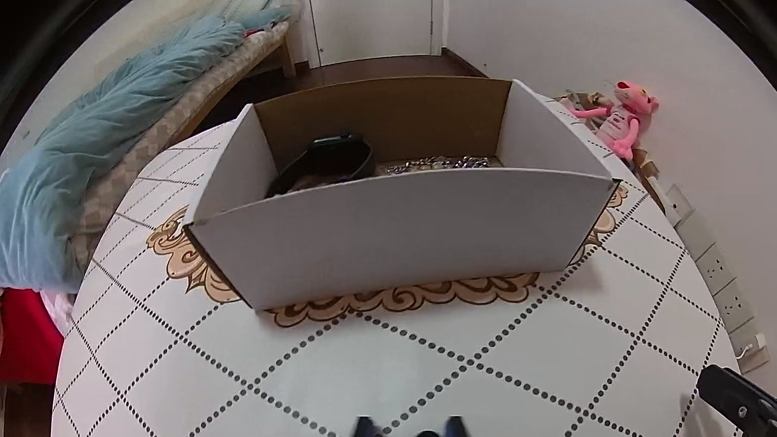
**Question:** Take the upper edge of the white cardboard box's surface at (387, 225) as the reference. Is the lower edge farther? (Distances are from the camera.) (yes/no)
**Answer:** Yes.

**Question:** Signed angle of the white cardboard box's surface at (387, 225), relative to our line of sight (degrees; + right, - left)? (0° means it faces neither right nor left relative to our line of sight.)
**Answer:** 11

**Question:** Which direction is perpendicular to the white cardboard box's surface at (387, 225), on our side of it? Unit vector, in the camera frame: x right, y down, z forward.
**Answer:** (0.13, 0.69, -0.71)

